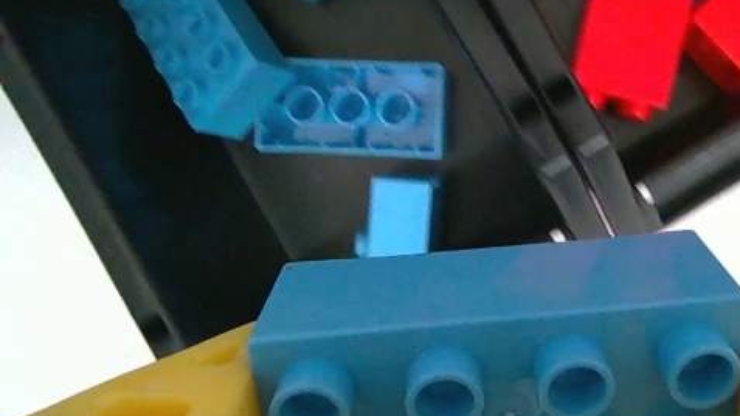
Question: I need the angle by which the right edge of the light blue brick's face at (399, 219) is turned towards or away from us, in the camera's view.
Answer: towards by 10°

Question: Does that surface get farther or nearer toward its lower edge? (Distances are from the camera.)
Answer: farther

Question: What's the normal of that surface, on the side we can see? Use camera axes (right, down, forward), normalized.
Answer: [-0.22, 0.13, -0.97]

